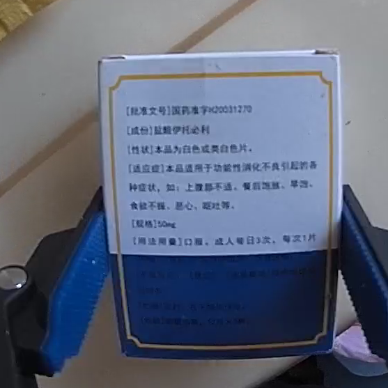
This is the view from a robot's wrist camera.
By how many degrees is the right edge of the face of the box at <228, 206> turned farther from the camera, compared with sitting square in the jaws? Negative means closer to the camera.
0
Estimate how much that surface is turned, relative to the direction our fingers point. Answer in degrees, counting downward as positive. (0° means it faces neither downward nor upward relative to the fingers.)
-16
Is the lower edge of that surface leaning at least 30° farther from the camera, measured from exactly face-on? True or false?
False.
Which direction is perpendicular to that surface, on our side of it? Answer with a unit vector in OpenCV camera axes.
[-0.06, 0.22, -0.97]
